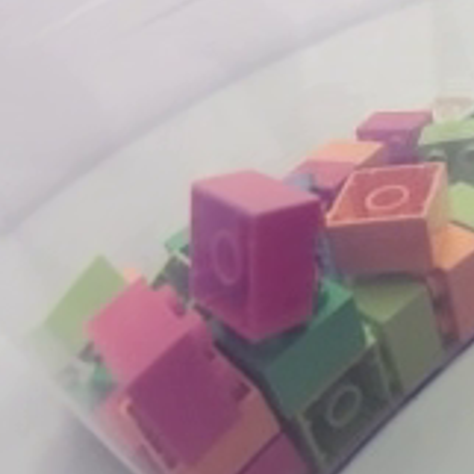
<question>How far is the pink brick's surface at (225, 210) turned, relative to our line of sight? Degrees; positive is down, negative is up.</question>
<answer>23</answer>
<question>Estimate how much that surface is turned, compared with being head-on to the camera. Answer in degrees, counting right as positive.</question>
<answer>29</answer>
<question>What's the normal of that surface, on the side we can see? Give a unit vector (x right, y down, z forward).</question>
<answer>(0.48, 0.38, -0.79)</answer>
